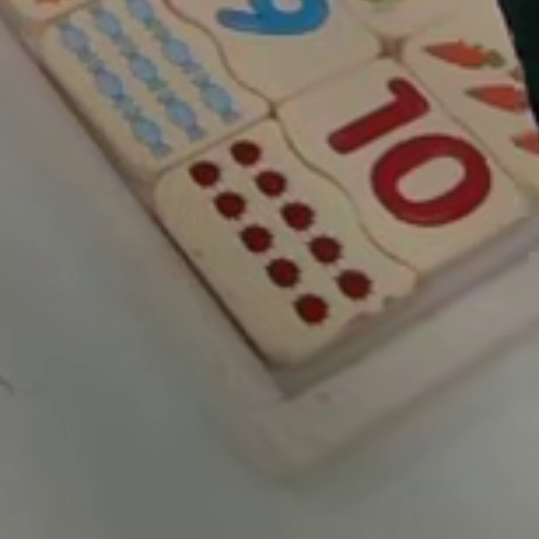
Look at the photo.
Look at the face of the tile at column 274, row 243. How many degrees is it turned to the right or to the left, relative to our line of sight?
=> 11° right
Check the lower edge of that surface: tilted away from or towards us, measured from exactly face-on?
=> towards
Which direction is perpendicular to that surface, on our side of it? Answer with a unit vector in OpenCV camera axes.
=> (0.17, -0.46, -0.87)
